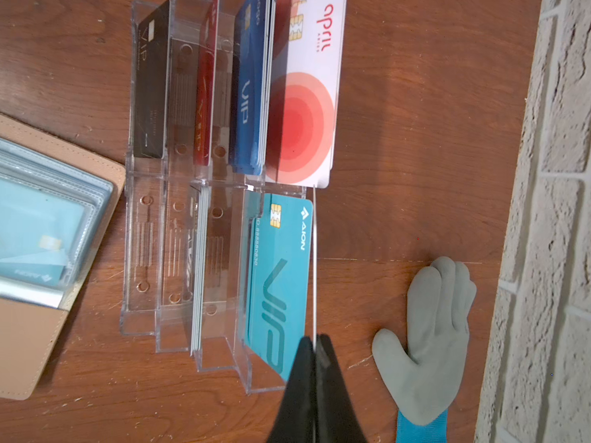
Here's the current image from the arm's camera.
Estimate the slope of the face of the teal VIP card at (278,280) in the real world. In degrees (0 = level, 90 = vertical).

53 deg.

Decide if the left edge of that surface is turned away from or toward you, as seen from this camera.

Away from me.

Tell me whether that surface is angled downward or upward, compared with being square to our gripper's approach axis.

Upward.

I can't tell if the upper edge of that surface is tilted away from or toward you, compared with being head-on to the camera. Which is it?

Toward me.

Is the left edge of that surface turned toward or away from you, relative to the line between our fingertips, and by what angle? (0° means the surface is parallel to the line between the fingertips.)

Away from me by 33 deg.

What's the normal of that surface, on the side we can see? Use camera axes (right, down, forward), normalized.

(-0.59, 0.09, -0.80)

